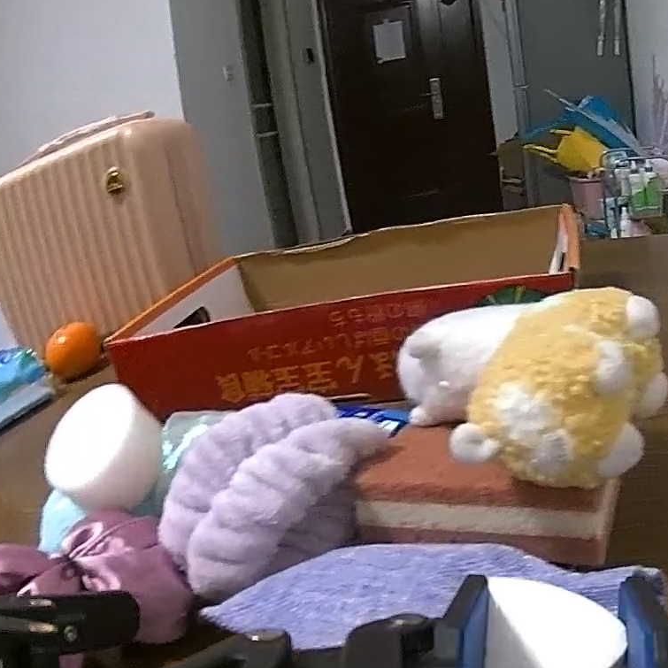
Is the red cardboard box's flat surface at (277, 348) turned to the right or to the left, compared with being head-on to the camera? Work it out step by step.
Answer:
Normal (right, down, forward): x=-0.28, y=0.41, z=-0.87
Result: Left
